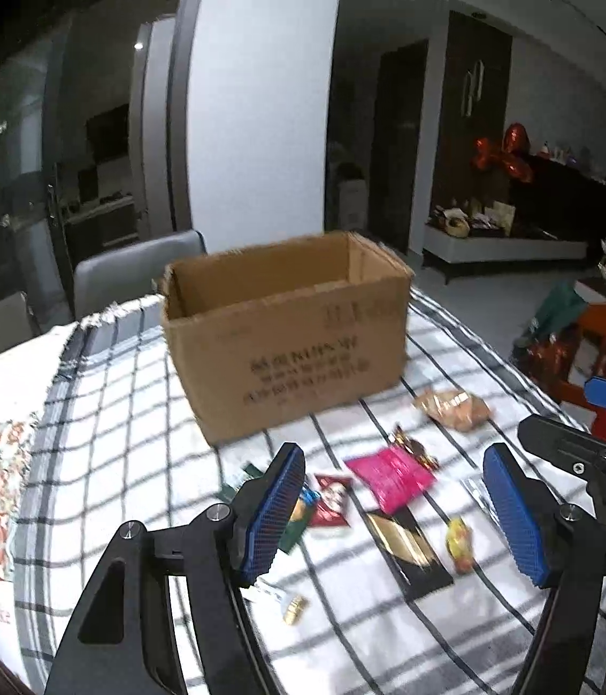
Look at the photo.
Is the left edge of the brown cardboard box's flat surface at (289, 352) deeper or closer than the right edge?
Closer
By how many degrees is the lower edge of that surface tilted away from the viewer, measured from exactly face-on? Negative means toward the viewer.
36
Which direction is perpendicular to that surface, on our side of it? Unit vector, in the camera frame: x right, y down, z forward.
(0.31, 0.55, -0.77)
